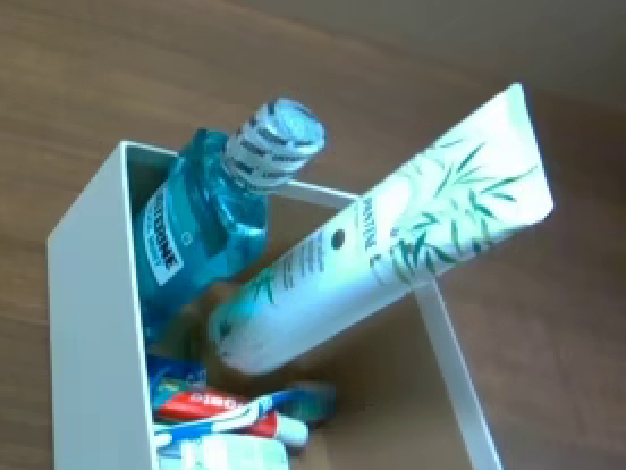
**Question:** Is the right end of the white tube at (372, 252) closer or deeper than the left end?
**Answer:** closer

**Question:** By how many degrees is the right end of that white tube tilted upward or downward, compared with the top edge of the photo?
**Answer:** 34° upward

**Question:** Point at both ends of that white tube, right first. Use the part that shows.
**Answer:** (564, 124) and (219, 356)

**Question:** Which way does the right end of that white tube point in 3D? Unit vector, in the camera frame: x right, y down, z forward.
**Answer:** x=0.64, y=-0.55, z=-0.55

